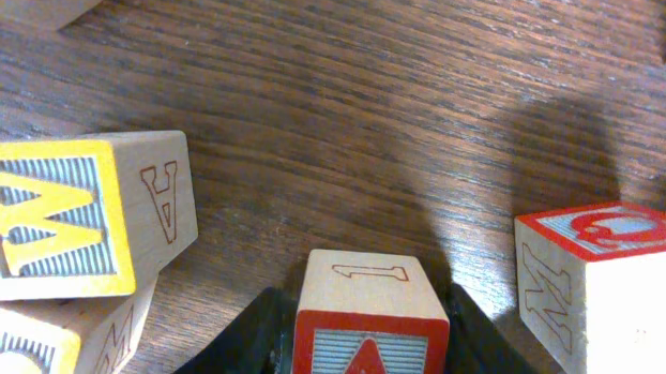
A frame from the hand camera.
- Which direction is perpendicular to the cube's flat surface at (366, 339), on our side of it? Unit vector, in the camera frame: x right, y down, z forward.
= x=-0.04, y=0.16, z=-0.99
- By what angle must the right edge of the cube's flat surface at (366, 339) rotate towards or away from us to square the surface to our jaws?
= Turn it 1 degree away from us
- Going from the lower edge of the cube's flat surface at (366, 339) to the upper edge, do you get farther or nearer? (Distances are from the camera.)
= Nearer
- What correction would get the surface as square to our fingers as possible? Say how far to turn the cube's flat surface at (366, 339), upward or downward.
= Turn it 16 degrees downward
